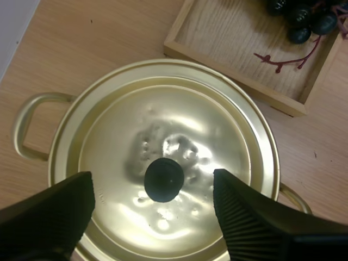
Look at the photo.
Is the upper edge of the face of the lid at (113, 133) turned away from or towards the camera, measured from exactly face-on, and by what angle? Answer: Towards the camera by 1 degree.
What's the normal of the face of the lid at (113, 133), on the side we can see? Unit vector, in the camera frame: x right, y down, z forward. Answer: [-0.01, 0.00, -1.00]
